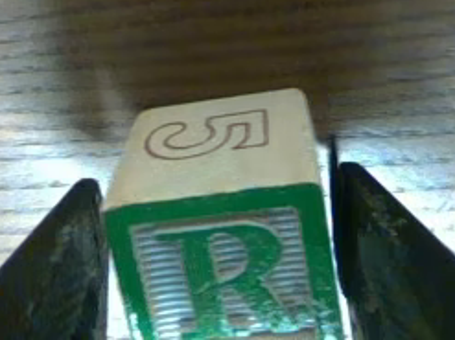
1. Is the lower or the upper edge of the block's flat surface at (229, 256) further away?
the lower edge
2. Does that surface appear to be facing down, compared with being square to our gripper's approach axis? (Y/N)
N
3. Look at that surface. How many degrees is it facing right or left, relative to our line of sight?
left by 1 degree
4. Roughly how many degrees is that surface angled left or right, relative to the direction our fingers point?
left by 2 degrees
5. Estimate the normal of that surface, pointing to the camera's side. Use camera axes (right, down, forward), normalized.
[-0.01, 0.42, -0.91]
